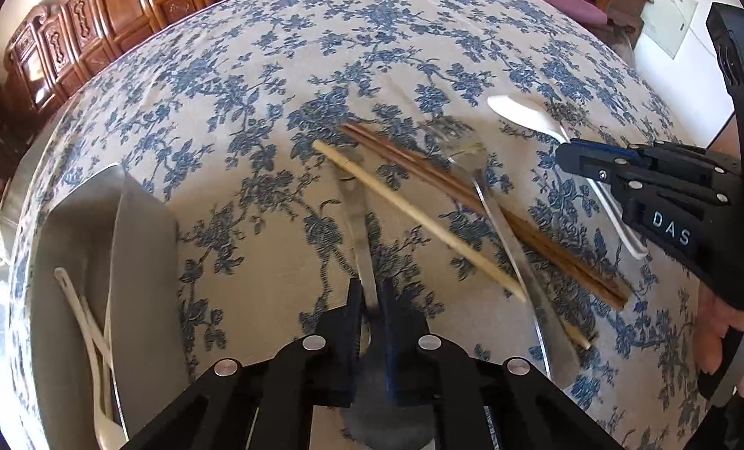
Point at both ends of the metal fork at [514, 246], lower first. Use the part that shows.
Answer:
[567, 386] and [440, 114]
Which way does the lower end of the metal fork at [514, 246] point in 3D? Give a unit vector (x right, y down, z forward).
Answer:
x=0.33, y=0.87, z=-0.36
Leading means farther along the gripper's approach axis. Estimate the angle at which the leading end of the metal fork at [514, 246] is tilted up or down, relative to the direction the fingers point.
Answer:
50° up.
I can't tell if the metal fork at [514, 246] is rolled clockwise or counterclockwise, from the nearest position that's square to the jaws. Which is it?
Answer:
Counterclockwise.
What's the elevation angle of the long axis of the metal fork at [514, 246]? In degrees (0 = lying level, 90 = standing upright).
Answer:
4°.
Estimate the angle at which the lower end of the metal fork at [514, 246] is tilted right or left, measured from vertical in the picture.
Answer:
25° right.
